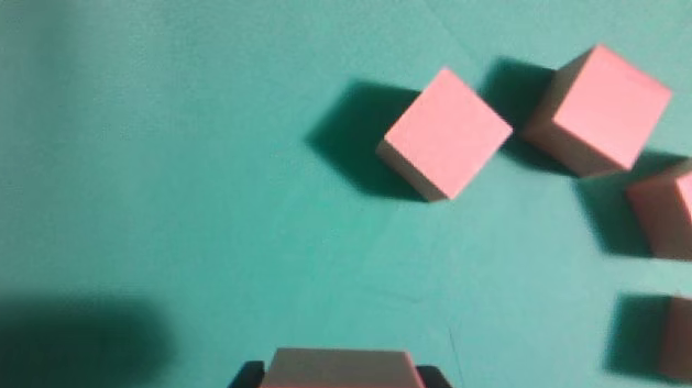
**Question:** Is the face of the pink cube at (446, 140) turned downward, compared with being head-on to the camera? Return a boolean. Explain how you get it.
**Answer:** Normal (right, down, forward): x=0.05, y=-0.12, z=-0.99
Result: false

